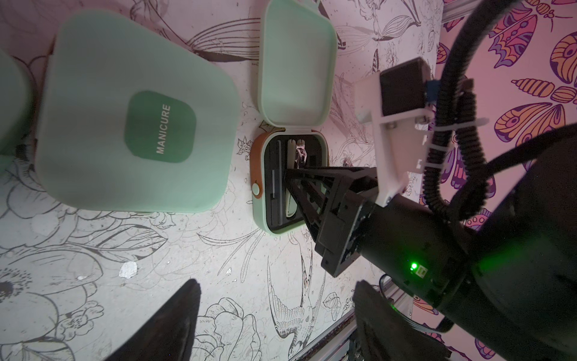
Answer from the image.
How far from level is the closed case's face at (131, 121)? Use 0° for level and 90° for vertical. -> 0°
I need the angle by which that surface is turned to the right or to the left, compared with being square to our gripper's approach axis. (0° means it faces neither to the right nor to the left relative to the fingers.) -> to the right by 41°
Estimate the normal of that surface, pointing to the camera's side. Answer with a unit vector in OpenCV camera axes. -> (0.68, 0.12, -0.72)
